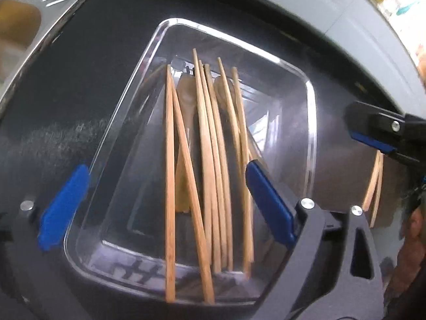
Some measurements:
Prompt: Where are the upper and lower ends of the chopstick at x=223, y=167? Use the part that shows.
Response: x=206, y=64 and x=230, y=270

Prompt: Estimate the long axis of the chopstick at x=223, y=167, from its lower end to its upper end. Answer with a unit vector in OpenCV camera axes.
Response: x=-0.13, y=-0.99, z=0.08

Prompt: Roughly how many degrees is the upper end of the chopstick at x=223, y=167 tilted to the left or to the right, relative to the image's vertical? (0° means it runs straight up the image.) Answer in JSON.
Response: {"direction": "left", "degrees": 7}

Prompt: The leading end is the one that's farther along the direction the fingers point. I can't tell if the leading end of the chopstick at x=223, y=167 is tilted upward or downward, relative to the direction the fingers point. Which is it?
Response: up

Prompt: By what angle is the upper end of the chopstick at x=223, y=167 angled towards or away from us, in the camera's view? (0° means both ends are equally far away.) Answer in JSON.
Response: {"direction": "away", "degrees": 3}

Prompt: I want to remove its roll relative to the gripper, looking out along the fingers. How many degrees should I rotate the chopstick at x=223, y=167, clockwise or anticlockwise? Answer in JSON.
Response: {"turn": "clockwise", "degrees": 5}

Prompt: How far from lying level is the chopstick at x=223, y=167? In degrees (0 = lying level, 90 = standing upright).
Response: 2 deg

